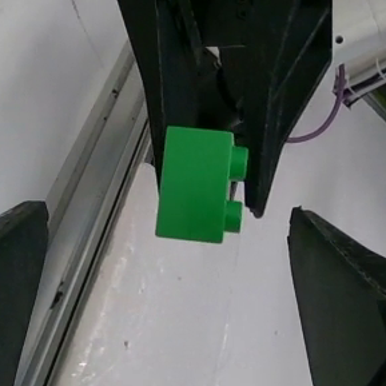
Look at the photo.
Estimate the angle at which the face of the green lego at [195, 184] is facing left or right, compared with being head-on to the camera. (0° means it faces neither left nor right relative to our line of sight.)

left by 7°

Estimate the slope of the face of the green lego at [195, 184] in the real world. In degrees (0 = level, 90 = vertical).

53°

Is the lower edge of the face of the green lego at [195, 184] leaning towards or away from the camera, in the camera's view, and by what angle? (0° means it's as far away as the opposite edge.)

towards by 3°

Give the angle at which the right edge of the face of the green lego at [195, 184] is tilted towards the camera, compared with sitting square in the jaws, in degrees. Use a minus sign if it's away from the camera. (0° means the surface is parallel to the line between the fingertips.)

8

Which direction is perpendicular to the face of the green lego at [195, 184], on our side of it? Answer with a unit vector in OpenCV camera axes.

[-0.13, -0.04, -0.99]

